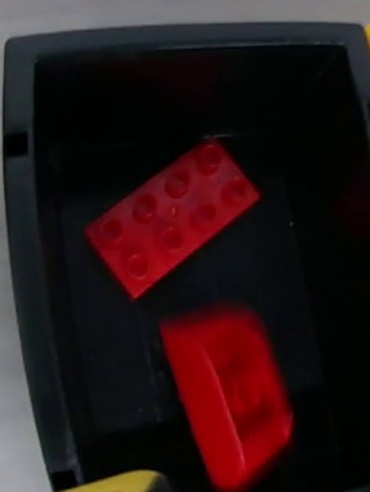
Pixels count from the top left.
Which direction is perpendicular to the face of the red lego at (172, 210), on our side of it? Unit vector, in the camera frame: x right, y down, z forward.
[0.06, -0.10, -0.99]
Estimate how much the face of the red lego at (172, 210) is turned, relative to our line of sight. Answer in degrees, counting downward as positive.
-9
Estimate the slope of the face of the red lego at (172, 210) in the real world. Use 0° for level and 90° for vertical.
9°
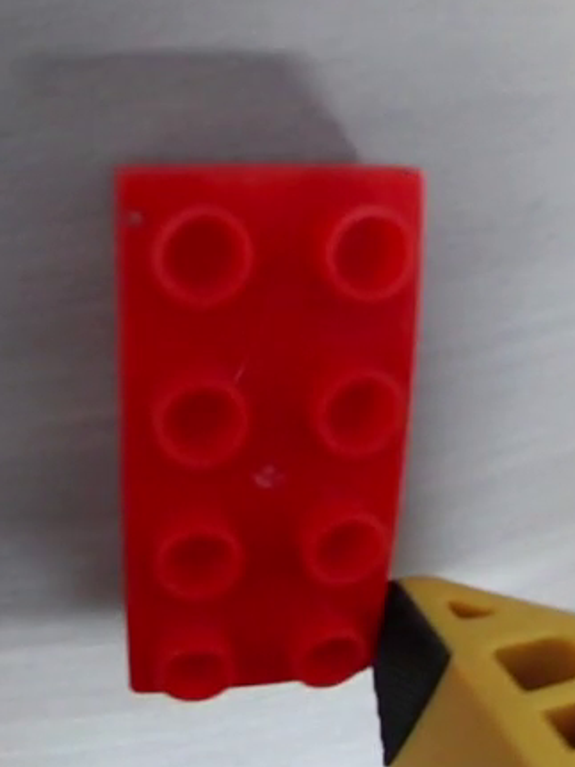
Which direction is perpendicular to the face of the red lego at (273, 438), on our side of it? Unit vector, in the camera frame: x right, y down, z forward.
[0.20, 0.32, -0.93]
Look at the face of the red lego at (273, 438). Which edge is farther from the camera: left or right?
the right edge
